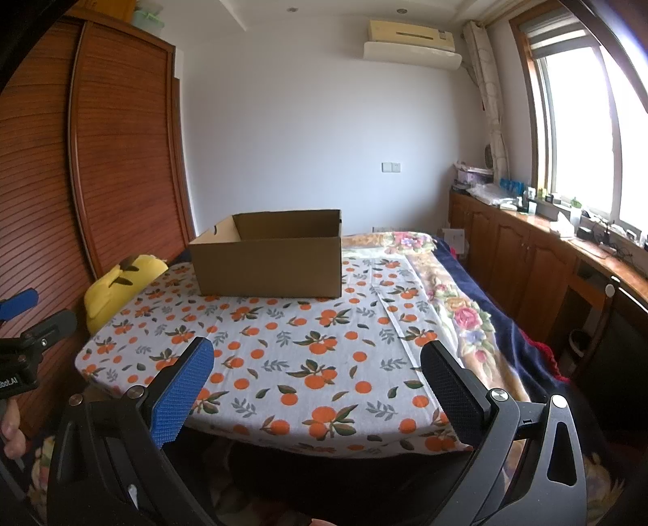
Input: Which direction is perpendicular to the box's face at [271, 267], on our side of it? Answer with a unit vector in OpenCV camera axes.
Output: [-0.05, 0.45, -0.89]
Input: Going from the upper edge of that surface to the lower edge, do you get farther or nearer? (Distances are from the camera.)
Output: Farther
